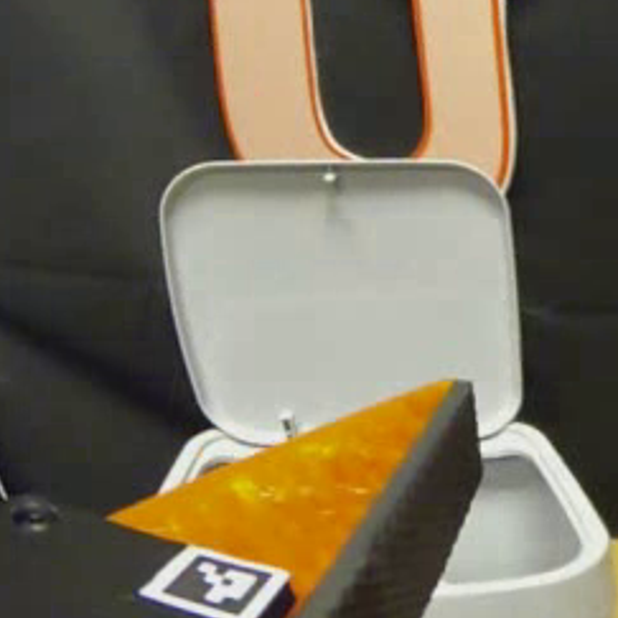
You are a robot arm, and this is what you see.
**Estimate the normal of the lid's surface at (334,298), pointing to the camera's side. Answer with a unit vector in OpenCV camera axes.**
[-0.03, 0.37, -0.93]

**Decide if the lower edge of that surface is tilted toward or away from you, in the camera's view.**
Away

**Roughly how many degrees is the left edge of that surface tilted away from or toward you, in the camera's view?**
0 deg

